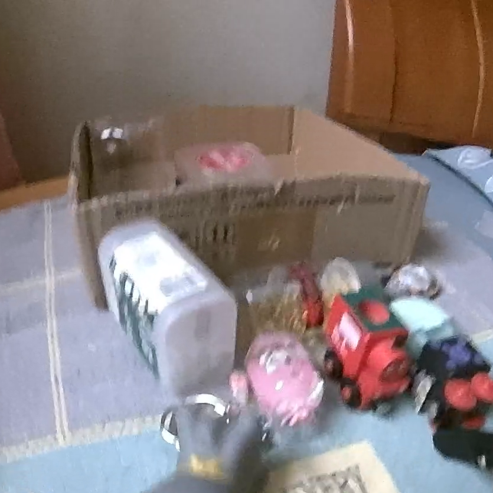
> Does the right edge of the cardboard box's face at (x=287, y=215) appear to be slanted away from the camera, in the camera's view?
yes
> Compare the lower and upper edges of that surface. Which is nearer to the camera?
upper
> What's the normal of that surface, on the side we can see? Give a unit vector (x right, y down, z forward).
(0.33, 0.48, -0.81)
